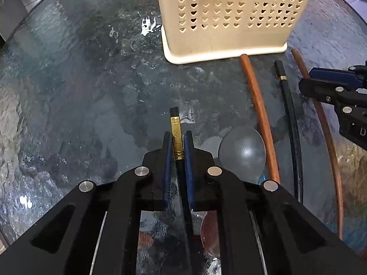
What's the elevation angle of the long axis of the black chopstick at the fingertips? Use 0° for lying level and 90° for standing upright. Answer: 10°
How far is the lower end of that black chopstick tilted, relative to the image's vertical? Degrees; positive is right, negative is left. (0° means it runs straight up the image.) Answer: 7
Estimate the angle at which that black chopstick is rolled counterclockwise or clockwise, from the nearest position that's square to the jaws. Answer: counterclockwise by 9°
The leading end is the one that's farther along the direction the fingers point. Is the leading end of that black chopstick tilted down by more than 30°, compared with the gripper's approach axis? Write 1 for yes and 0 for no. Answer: 0
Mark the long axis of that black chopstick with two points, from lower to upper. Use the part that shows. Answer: [190, 242] and [173, 107]
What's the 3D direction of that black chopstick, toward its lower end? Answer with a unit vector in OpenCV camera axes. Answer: x=0.13, y=0.99, z=-0.11
